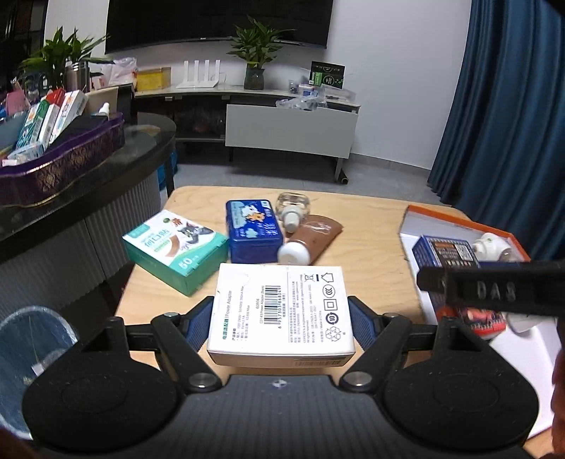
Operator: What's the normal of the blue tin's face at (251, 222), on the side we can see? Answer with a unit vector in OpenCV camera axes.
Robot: [0.11, -0.82, -0.56]
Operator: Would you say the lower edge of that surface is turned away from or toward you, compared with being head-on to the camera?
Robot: Toward.
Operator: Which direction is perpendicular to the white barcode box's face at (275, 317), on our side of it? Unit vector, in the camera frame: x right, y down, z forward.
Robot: [0.04, -0.73, -0.68]
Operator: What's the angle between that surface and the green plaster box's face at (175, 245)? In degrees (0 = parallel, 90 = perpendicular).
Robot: 9 degrees.
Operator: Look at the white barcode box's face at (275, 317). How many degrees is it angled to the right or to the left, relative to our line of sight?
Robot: Right by 1 degree.
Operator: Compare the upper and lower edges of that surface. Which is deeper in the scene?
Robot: Upper.
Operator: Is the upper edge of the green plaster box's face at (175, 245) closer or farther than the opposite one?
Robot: Farther.
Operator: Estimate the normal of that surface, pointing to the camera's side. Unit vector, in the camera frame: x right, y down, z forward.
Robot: [0.12, -0.81, -0.58]
